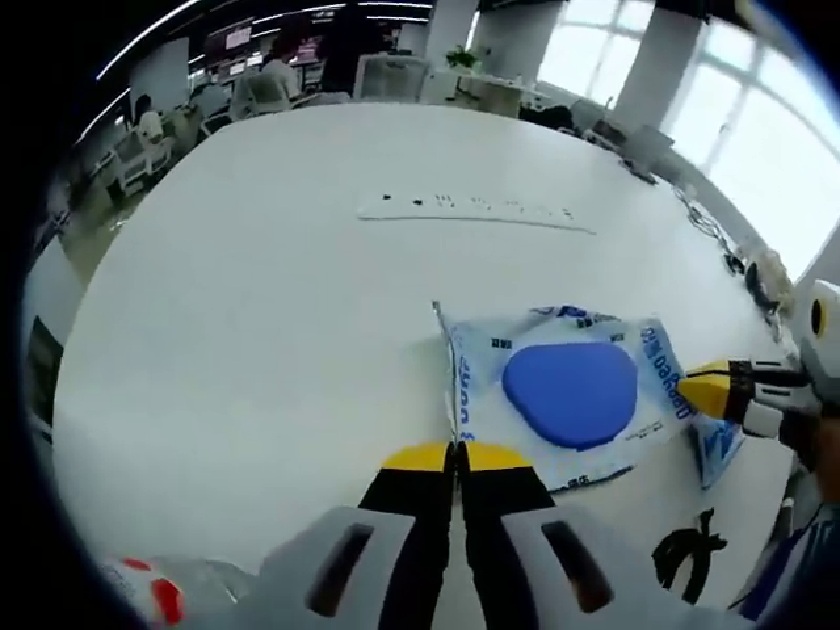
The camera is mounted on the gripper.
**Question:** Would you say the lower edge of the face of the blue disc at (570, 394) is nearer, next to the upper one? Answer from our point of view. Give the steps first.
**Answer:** Normal (right, down, forward): [0.10, -0.59, -0.80]
Result: yes

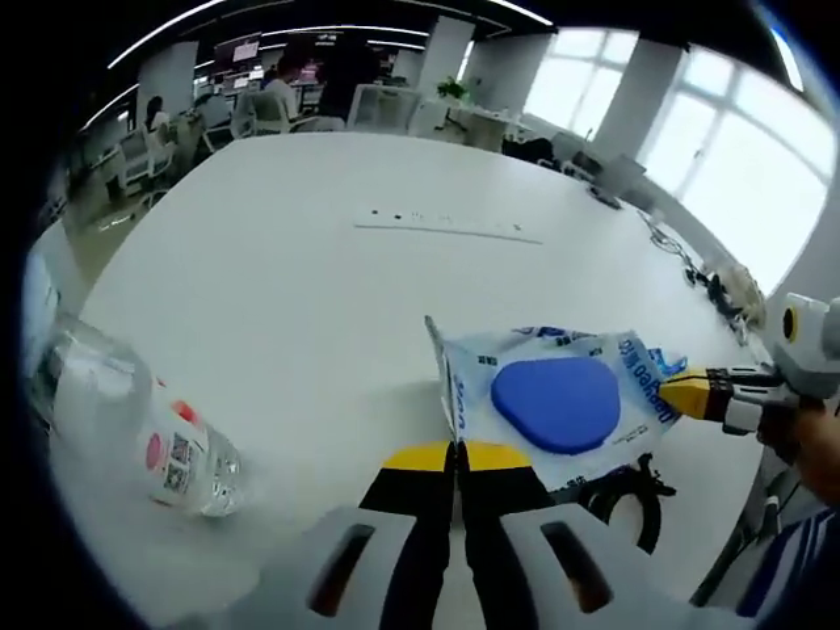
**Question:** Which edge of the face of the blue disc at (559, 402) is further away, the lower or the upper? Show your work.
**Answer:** Normal (right, down, forward): [0.12, -0.68, -0.73]
Result: upper

